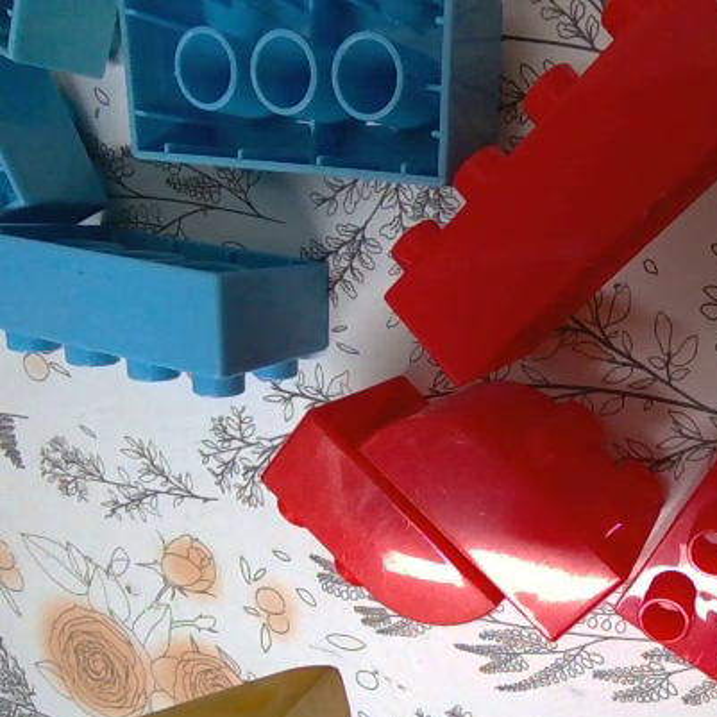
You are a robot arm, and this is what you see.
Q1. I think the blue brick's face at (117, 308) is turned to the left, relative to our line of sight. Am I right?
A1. Yes.

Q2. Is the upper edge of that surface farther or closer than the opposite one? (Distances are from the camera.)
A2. Closer.

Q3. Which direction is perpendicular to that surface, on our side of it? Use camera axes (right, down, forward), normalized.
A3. x=-0.55, y=0.19, z=-0.81

